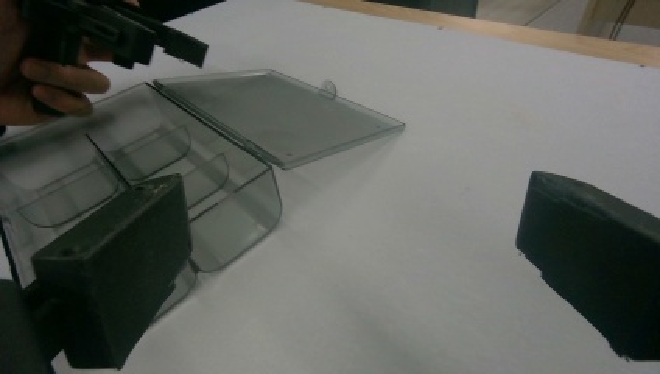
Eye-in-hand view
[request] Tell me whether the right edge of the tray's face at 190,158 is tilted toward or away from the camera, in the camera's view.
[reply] toward the camera
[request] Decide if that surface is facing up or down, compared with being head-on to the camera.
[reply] up
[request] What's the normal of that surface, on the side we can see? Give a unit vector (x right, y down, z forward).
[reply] x=-0.09, y=-0.72, z=-0.69
